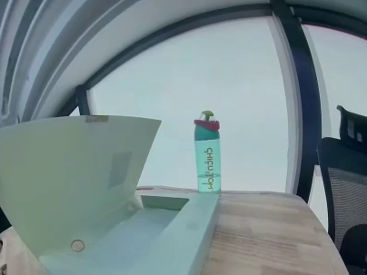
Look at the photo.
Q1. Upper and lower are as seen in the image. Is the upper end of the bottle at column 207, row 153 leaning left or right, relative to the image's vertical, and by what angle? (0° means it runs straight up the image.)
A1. 2° left

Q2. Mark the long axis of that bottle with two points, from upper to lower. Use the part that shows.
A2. column 205, row 111 and column 208, row 192

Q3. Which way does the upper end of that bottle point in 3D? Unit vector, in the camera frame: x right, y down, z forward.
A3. [-0.09, -0.99, 0.09]

